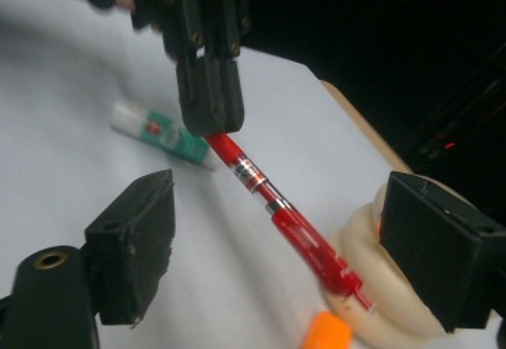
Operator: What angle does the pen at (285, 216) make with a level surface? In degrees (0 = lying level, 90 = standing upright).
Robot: 2 deg.
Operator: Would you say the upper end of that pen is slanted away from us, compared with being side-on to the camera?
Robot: Yes.
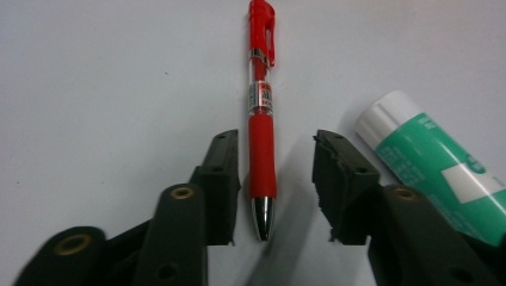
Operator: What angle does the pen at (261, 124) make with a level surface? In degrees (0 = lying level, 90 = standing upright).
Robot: 1 deg.
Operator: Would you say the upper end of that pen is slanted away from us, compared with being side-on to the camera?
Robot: Yes.
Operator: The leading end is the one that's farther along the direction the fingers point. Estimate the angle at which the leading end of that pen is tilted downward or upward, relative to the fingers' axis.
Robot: Upward by 47 deg.
